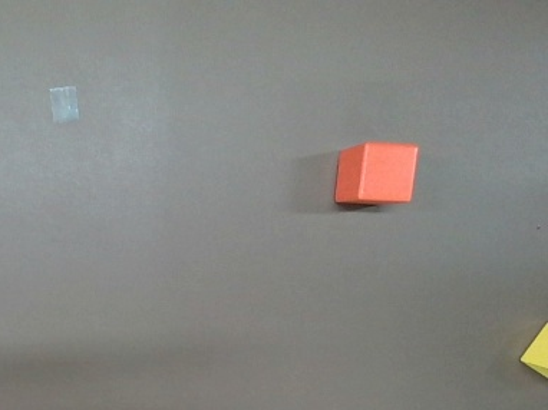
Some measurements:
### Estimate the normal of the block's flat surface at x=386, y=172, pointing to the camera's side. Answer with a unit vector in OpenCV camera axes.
x=0.28, y=-0.02, z=-0.96

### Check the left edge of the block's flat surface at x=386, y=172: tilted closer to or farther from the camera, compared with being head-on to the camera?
closer

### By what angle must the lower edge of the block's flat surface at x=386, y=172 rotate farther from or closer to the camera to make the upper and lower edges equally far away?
turn it 3° farther from the camera

